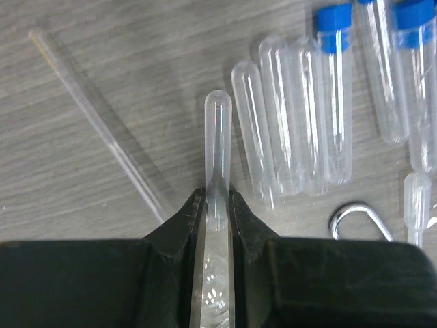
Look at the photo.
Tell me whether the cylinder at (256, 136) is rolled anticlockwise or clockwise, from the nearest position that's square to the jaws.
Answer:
Anticlockwise.
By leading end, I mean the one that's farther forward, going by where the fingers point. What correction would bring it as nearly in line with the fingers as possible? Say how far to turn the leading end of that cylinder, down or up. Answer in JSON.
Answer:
{"turn": "down", "degrees": 68}
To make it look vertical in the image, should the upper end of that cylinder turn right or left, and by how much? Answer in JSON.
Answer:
{"turn": "right", "degrees": 9}
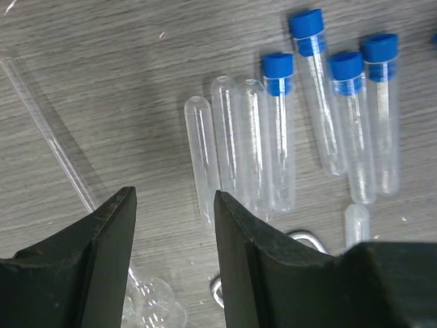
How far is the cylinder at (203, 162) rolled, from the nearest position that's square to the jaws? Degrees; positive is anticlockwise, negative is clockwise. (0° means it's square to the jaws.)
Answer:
8
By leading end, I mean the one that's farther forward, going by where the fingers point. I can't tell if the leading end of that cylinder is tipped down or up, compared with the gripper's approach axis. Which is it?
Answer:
Up.
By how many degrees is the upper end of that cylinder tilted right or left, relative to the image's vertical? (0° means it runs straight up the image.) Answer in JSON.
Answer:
{"direction": "left", "degrees": 5}
